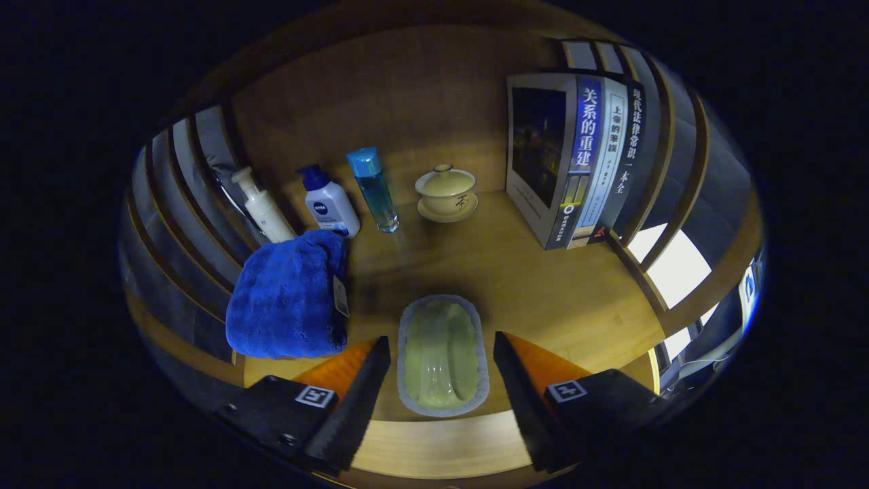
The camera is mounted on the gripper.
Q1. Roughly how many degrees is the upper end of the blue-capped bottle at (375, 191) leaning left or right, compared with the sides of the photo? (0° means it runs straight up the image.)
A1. 21 degrees left

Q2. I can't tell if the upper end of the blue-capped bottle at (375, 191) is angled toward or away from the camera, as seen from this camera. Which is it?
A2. toward

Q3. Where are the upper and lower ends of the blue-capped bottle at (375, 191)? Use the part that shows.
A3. (360, 149) and (391, 234)

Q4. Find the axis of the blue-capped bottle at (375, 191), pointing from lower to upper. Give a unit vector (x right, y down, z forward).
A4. [-0.09, -0.62, -0.78]

